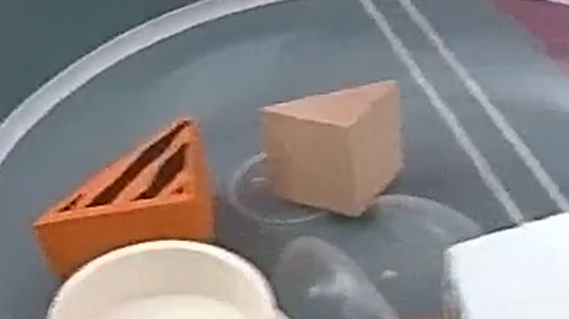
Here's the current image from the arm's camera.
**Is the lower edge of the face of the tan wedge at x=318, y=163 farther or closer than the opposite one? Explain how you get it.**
Normal (right, down, forward): x=-0.49, y=0.50, z=-0.71
Result: farther

